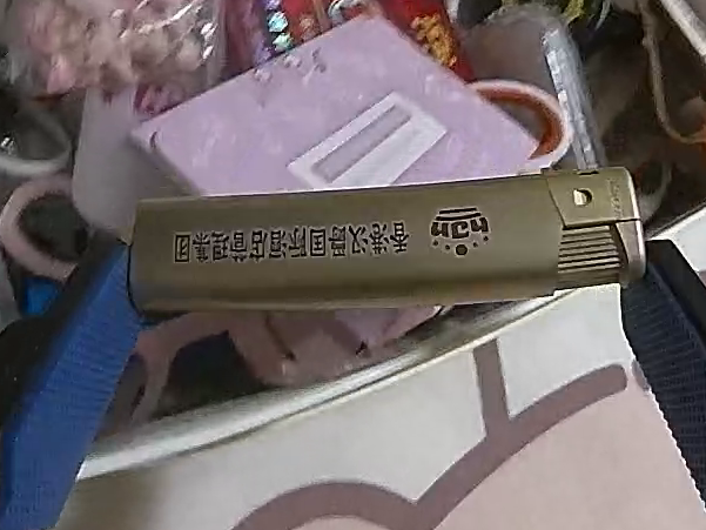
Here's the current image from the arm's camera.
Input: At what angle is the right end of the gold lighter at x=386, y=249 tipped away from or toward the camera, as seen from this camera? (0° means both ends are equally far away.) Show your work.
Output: Ends: right x=642, y=225; left x=129, y=257
Axis, left to right (right, down, forward): [0.99, -0.06, -0.11]
Result: 4° toward the camera.
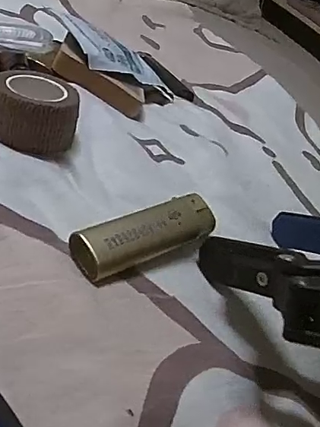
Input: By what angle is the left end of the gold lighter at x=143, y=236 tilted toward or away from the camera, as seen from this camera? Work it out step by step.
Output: Ends: left x=73, y=263; right x=211, y=208
Axis, right to left (right, down, forward): [-0.60, 0.21, -0.77]
Result: 49° toward the camera.
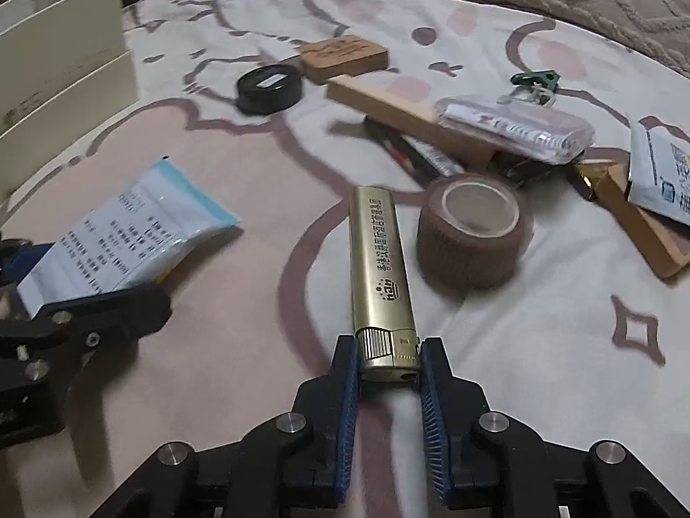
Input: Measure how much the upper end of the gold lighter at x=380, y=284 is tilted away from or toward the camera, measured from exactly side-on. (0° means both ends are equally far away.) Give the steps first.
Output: Ends: upper x=369, y=185; lower x=391, y=383
Axis, lower to upper (right, down, forward): [-0.02, -0.75, 0.66]
Result: 41° away from the camera.
